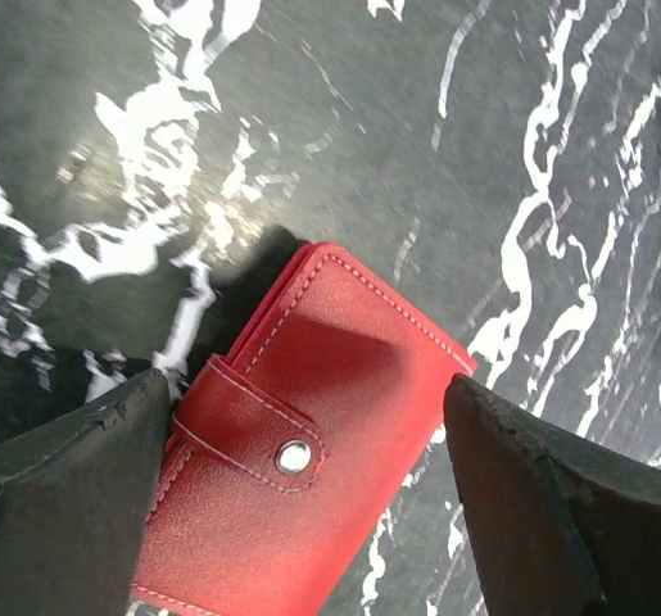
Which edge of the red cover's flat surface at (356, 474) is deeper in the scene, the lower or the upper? the lower edge
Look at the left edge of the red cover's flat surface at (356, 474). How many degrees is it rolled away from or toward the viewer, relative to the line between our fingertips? toward the viewer by 24 degrees
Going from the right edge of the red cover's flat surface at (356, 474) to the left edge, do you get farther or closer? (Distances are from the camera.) closer
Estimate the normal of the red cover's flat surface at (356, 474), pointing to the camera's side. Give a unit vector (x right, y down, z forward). (0.43, 0.17, -0.88)
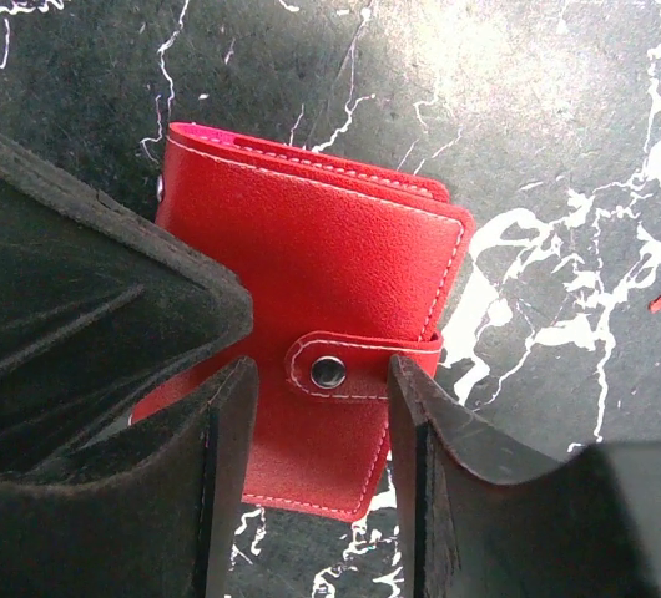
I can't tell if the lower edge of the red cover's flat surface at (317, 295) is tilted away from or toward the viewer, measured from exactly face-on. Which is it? away from the viewer
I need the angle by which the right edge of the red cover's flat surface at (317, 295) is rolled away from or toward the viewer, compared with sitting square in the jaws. away from the viewer by 2 degrees
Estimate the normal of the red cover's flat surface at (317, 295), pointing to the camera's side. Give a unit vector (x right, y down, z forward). (0.01, 0.36, -0.93)
